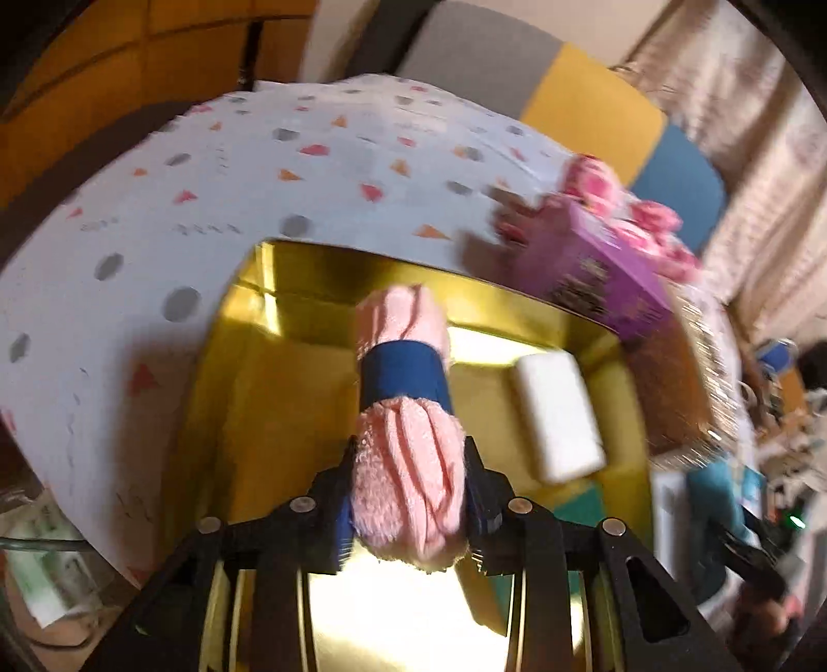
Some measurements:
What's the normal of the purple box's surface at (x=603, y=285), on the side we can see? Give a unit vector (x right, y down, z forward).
x=-0.25, y=0.73, z=-0.63

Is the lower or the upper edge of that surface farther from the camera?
lower

